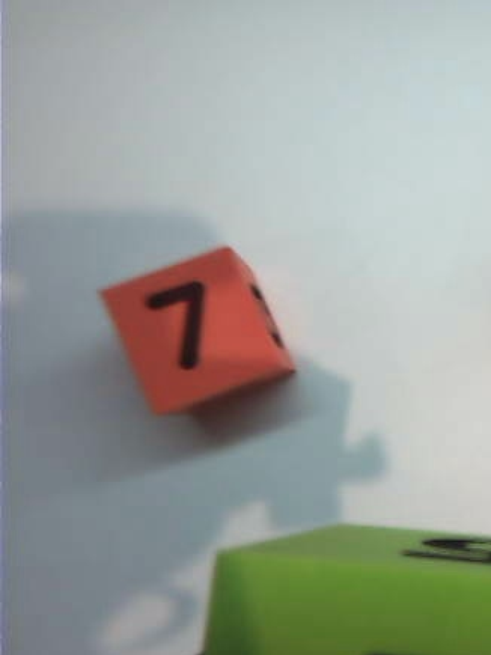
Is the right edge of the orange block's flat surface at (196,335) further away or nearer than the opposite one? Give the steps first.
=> Normal (right, down, forward): x=-0.18, y=-0.04, z=-0.98
Result: Nearer.
